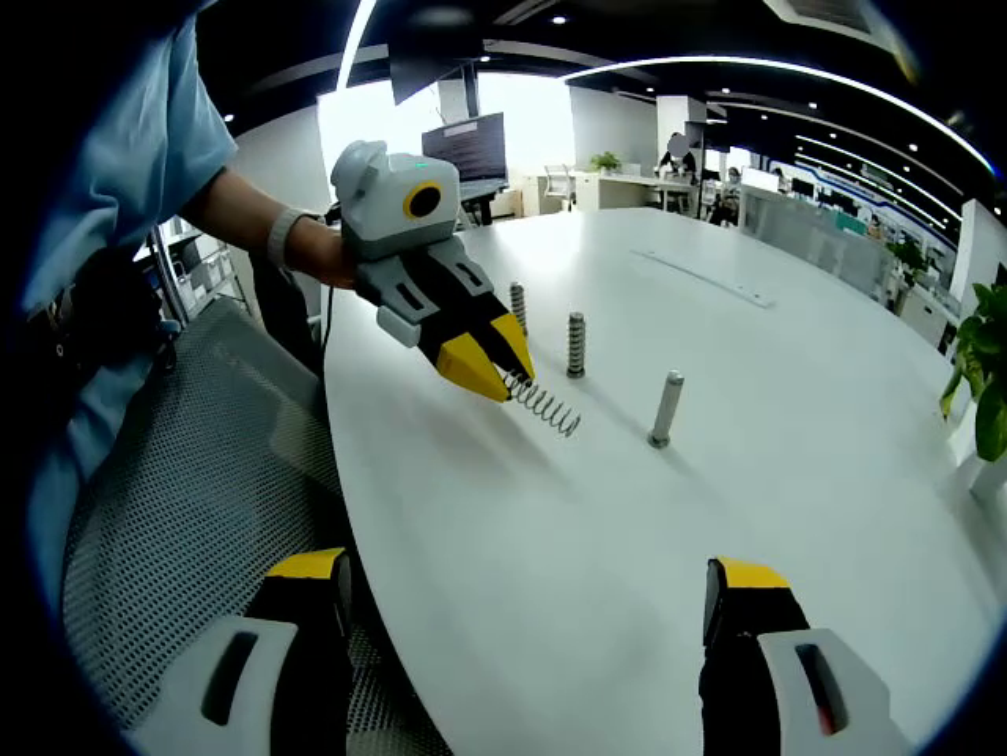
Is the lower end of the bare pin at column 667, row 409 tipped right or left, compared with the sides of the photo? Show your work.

Ends: lower column 656, row 447; upper column 677, row 370
Result: left

